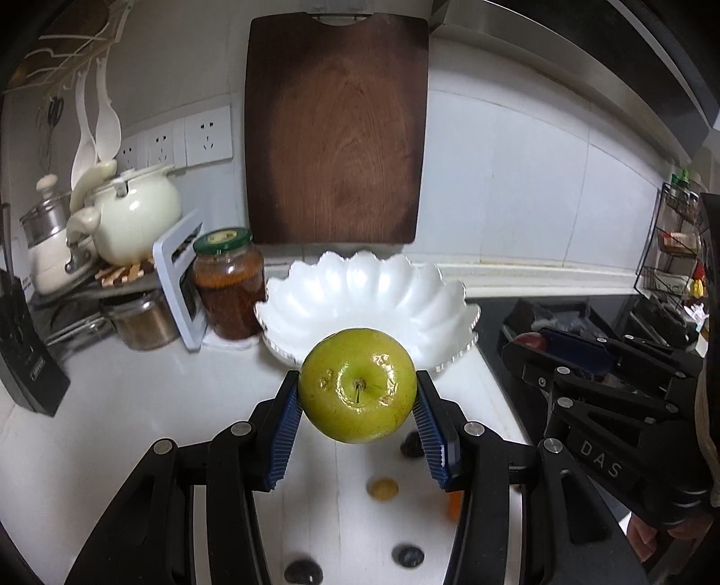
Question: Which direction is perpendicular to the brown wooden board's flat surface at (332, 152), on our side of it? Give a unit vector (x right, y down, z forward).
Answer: x=0.08, y=0.50, z=-0.86

